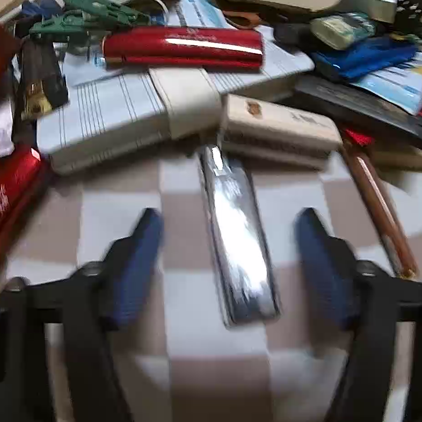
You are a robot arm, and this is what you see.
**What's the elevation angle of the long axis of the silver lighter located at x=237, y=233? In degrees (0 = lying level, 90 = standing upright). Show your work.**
Ends: upper x=218, y=143; lower x=256, y=321
Axis, lower to upper (right, down, forward): (-0.17, -0.95, 0.27)
Up: (-0.01, -0.35, -0.94)
Result: 5°

